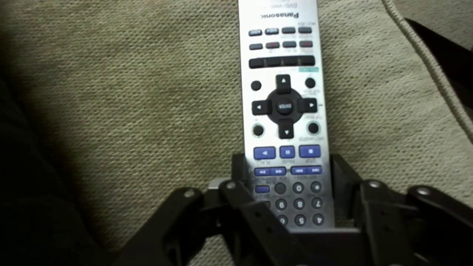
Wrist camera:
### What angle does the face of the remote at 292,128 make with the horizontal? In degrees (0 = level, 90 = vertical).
3°

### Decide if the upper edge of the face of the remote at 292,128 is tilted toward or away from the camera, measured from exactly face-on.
away from the camera

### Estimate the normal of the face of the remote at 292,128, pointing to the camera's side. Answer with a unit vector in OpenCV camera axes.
(-0.04, -0.13, -0.99)

